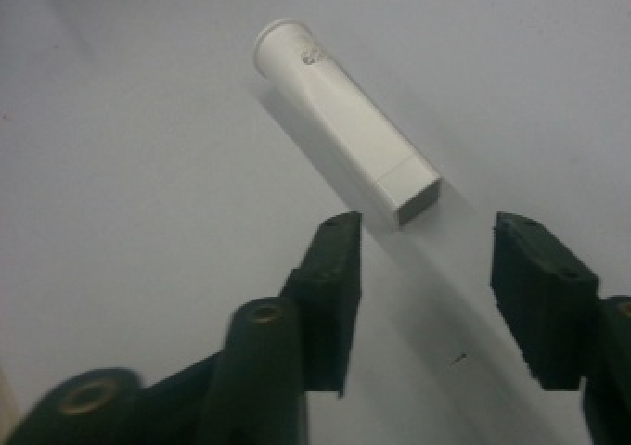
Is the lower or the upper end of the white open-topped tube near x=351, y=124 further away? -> Upper.
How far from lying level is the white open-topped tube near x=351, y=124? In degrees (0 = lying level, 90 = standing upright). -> 4°.
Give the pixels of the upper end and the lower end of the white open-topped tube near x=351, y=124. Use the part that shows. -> x=264, y=30 and x=428, y=207
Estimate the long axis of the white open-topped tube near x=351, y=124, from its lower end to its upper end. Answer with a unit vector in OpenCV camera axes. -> x=-0.57, y=-0.72, z=0.39
